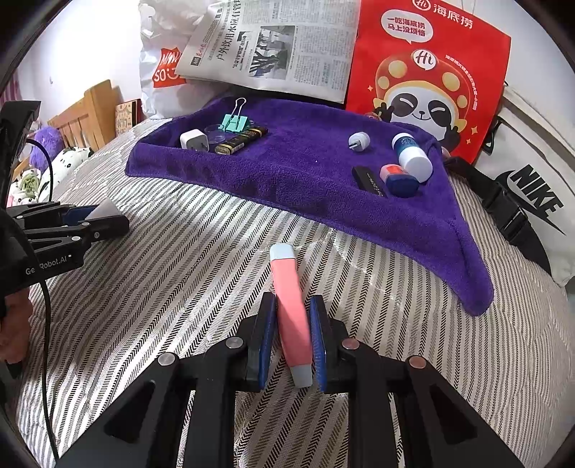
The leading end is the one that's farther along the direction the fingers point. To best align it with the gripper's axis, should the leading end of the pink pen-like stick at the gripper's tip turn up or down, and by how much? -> Turn it down by 40 deg.
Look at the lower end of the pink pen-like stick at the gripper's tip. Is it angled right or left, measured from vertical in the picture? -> Right.
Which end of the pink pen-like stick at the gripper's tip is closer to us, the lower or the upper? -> Lower.
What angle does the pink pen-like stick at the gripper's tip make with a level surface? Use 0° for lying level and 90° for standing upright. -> 4 deg.
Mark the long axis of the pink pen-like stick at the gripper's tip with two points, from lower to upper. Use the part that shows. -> (305, 387) and (280, 243)
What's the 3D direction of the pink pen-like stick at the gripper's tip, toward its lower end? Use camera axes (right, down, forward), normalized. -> [0.15, 0.78, -0.61]
